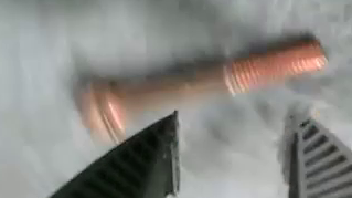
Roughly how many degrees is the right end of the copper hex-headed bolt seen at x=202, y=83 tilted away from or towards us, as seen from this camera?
Towards by 12°
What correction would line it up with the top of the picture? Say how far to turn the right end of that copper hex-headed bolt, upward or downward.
Turn it down by 13°
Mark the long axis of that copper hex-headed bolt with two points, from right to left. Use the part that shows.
x=325, y=54 and x=79, y=112
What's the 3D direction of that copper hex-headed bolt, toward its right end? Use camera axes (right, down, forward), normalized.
(0.95, -0.22, -0.25)
